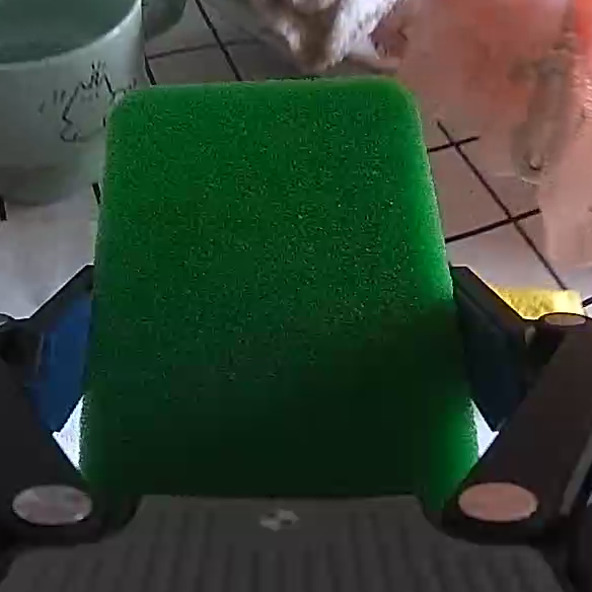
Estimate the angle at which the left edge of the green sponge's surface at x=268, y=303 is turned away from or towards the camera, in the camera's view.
Away from the camera by 2°
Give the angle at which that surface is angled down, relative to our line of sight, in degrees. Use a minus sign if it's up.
-21
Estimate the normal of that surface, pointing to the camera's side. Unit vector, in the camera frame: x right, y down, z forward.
[0.00, -0.37, -0.93]
